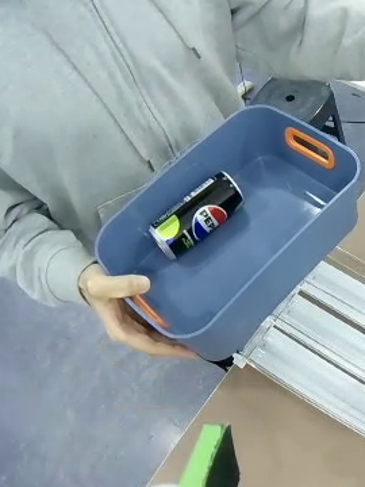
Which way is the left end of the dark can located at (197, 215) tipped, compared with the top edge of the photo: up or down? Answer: down
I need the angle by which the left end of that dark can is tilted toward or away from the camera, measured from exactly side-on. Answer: toward by 7 deg
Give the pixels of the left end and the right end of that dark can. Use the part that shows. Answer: (158, 245) and (236, 185)
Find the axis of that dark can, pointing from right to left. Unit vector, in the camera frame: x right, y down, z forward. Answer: [-0.79, 0.61, -0.07]
